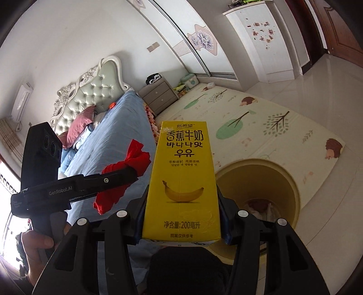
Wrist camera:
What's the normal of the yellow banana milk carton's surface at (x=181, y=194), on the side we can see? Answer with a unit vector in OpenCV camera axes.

(-0.07, -0.71, -0.70)

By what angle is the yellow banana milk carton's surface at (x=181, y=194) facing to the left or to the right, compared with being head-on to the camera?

4 deg left.

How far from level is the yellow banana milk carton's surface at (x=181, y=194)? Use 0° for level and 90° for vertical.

28 deg.

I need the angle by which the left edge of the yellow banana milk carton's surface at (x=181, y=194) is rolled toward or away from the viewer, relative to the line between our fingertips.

4 deg away.

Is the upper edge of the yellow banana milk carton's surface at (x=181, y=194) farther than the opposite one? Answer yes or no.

Yes.

